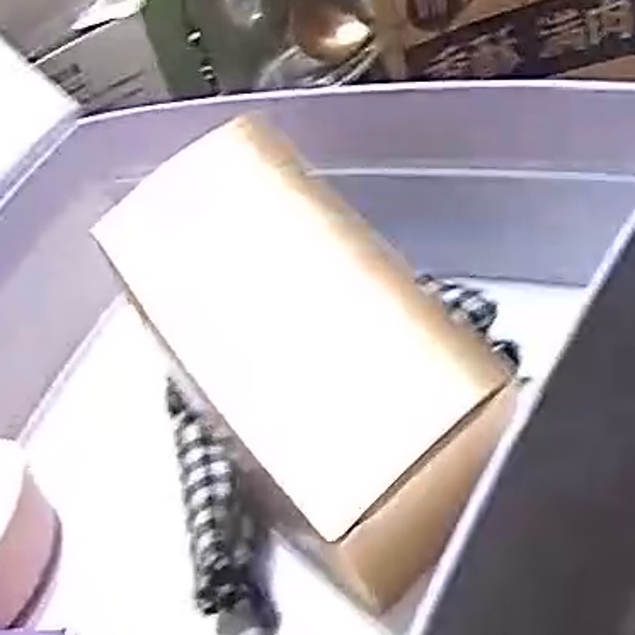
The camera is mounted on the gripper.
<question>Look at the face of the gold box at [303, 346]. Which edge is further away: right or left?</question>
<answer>Left</answer>
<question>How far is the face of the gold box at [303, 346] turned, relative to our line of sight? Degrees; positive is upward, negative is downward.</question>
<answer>33</answer>
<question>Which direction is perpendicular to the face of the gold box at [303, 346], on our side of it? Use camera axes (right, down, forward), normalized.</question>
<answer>(-0.26, -0.55, -0.79)</answer>
